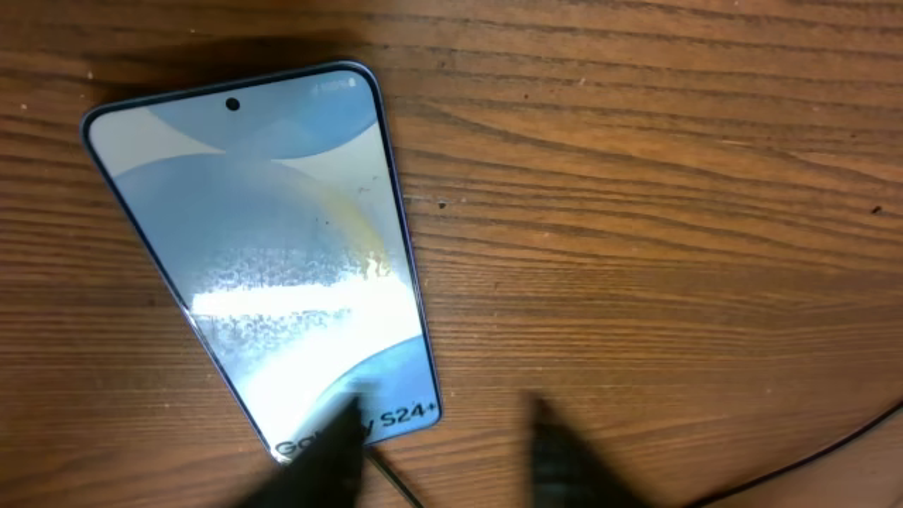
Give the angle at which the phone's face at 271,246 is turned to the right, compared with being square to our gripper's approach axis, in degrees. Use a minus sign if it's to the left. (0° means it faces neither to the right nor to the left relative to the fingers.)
13
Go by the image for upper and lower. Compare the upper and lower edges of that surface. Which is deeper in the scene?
lower
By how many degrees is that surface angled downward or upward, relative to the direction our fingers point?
down by 7 deg
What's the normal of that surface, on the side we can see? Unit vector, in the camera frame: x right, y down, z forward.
[0.21, 0.53, -0.82]
